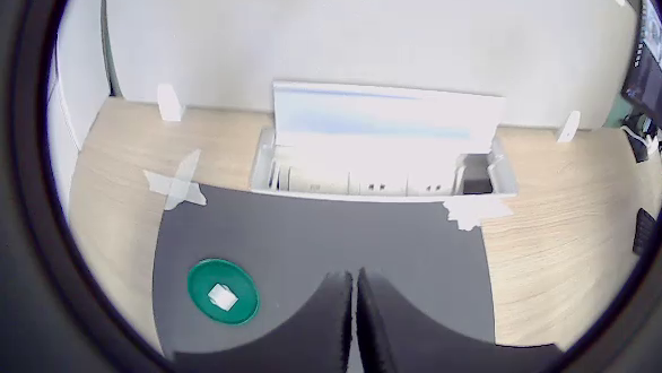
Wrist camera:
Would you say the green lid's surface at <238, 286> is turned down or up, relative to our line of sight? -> Up
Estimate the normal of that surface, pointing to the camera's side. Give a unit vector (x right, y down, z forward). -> (0.05, -0.58, -0.81)
